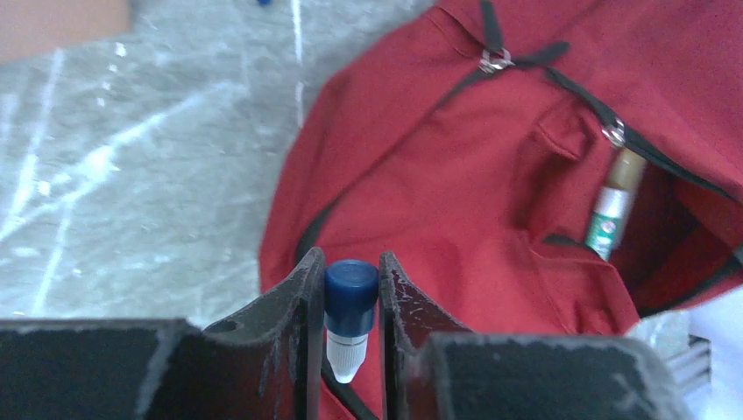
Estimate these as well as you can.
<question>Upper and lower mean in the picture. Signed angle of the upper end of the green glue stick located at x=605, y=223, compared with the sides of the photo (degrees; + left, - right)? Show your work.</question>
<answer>Ends: upper x=617, y=189; lower x=594, y=257
Result: -18</answer>
